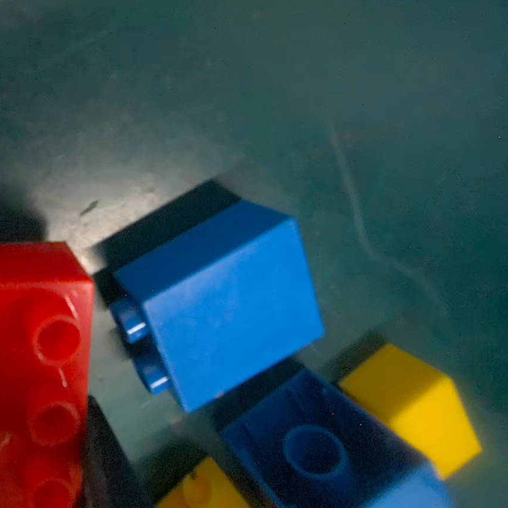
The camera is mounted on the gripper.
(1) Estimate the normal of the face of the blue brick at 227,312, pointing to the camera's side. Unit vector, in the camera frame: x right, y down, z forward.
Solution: [0.62, 0.36, -0.69]
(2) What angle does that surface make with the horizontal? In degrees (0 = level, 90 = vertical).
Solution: 1°
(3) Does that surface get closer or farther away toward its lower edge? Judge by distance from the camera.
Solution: farther away
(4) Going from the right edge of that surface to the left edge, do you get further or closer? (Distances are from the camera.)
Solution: closer
